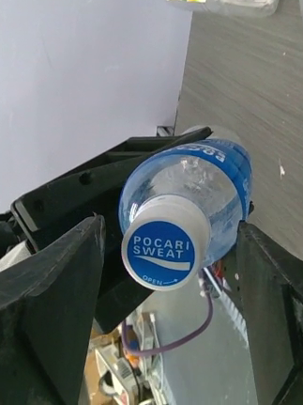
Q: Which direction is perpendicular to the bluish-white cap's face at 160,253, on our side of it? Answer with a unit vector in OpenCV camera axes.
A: x=-0.24, y=0.21, z=-0.95
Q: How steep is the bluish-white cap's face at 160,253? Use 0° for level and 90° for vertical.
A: 58°.
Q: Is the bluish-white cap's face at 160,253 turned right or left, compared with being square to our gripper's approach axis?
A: Left.
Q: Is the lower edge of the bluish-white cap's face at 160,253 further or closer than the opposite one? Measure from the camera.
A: Further.
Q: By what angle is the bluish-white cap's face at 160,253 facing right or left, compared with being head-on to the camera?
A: Left by 13°.
